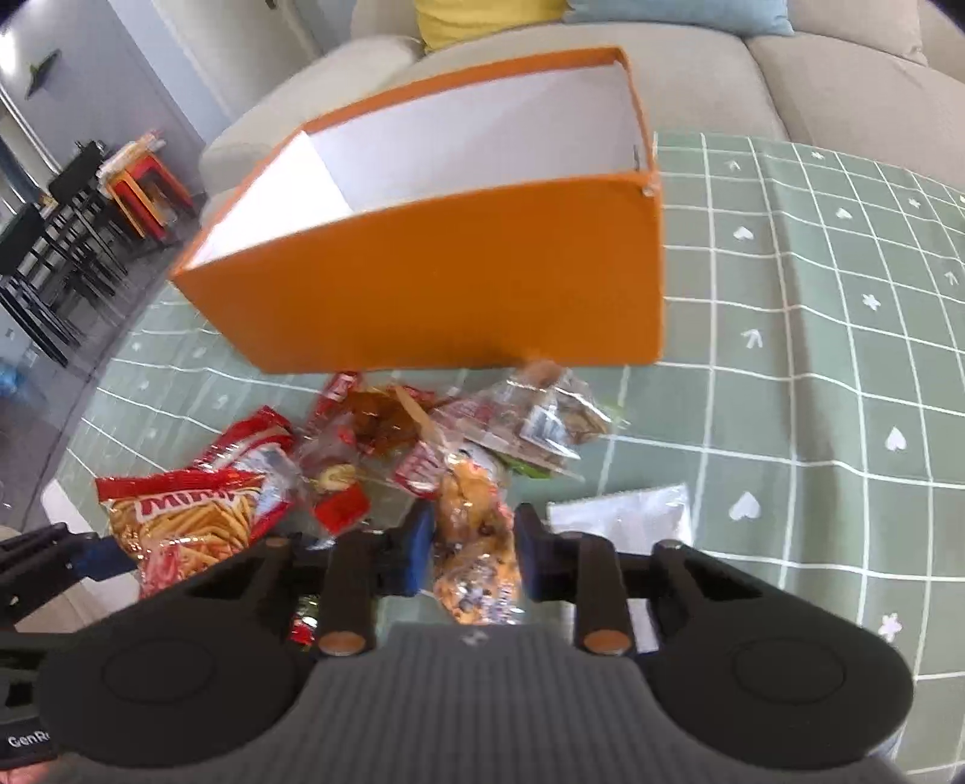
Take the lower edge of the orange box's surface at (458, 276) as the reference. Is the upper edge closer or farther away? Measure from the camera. Closer.
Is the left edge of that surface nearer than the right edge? No.
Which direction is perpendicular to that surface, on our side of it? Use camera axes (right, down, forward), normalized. x=-0.18, y=0.84, z=-0.50
